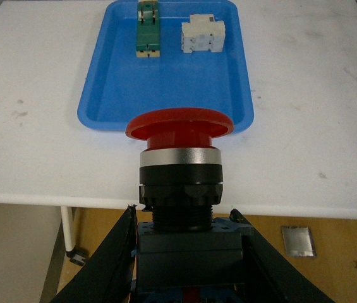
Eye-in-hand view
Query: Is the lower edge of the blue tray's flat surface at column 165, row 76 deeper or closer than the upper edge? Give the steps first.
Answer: Normal (right, down, forward): [0.04, -0.48, -0.88]
Result: closer
